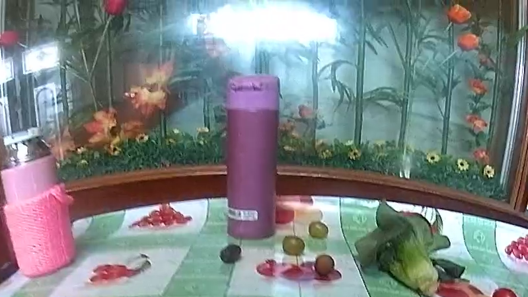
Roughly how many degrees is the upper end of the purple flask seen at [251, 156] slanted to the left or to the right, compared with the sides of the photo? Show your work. Ends: upper [253, 74]; lower [250, 239]
Result: right by 1 deg
